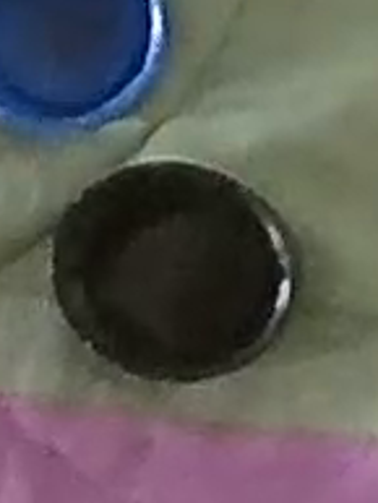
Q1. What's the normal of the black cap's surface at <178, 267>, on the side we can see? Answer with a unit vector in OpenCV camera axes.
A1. x=-0.19, y=0.07, z=-0.98

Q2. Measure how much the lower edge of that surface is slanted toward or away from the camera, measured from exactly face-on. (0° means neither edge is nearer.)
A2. 4 degrees away

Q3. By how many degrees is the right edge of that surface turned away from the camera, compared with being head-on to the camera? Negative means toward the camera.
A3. -11

